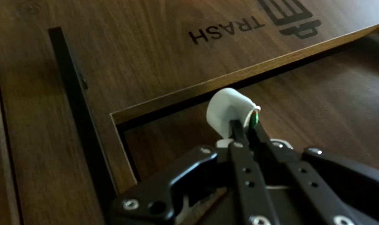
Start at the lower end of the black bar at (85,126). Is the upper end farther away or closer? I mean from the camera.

Farther away.

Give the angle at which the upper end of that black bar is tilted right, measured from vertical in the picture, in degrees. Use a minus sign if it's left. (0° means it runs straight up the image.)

-18

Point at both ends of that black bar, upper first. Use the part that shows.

(53,27) and (114,219)

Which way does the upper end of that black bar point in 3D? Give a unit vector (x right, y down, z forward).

x=-0.42, y=-0.83, z=0.37

